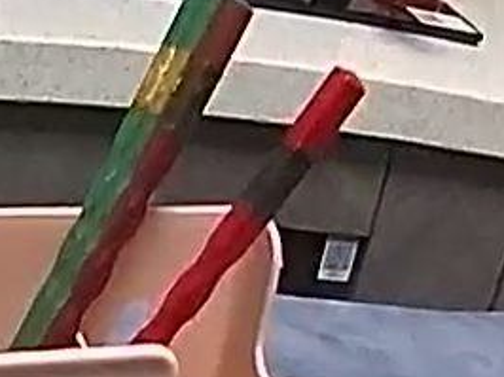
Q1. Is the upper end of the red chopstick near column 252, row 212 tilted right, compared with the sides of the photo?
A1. yes

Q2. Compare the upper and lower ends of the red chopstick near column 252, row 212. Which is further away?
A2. the lower end

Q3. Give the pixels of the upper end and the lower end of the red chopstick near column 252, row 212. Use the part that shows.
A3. column 355, row 75 and column 145, row 349

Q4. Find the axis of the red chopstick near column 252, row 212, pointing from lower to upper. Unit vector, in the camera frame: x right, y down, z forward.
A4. x=0.60, y=-0.76, z=-0.23

